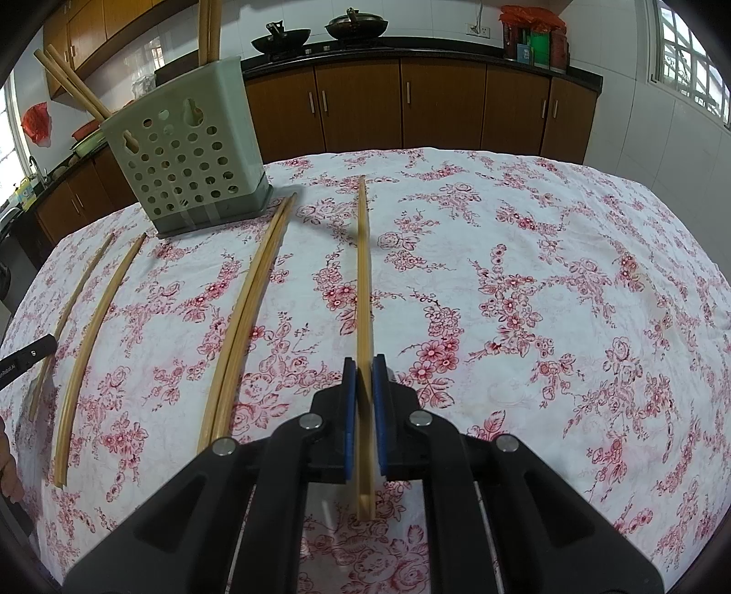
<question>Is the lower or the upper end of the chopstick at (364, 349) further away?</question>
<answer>upper</answer>
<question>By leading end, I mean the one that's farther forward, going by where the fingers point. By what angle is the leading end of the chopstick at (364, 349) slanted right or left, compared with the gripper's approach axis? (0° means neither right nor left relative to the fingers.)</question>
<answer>0°</answer>
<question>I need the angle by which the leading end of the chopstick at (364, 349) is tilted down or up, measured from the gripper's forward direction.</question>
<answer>35° up</answer>
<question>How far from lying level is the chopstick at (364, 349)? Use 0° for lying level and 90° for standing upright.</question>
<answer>0°</answer>
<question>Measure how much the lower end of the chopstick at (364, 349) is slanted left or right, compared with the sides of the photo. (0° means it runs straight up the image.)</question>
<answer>0°</answer>
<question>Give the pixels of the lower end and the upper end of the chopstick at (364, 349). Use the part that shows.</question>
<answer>(365, 521) and (363, 176)</answer>
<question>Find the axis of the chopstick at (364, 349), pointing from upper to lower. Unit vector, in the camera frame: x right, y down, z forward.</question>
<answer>[0.01, 0.76, -0.65]</answer>
